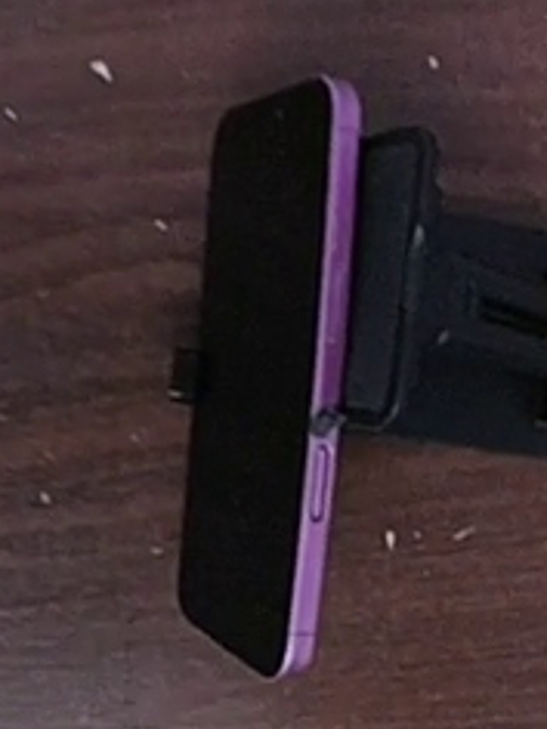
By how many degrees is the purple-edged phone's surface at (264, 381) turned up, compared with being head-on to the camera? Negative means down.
7

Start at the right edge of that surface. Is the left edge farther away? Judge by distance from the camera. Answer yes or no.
yes

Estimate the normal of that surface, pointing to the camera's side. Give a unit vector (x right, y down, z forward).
[-0.89, -0.06, -0.46]

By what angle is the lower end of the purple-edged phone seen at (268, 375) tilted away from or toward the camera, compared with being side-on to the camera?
away by 3 degrees

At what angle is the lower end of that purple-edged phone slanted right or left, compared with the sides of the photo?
left by 5 degrees

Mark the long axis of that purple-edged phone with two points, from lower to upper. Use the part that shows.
(237, 672) and (290, 77)

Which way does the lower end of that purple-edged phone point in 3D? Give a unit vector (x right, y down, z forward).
[-0.09, 1.00, 0.04]

